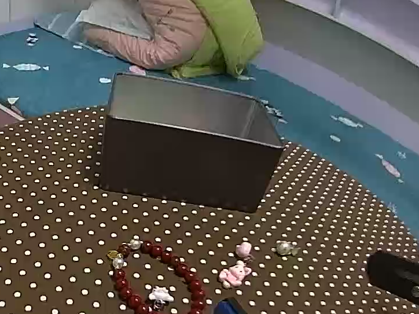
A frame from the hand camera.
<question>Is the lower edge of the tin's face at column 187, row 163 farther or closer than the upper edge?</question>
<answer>Farther</answer>
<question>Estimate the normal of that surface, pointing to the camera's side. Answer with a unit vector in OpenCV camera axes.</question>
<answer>[0.13, 0.55, -0.82]</answer>
